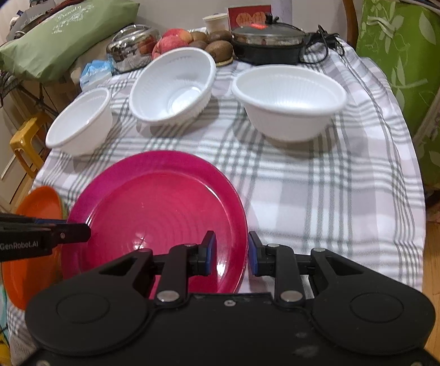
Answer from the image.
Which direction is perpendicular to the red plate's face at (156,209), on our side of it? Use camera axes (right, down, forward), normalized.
(-0.17, -0.48, -0.86)

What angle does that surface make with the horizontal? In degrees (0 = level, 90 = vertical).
3 degrees

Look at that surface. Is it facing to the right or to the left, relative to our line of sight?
left

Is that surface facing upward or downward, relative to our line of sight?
up

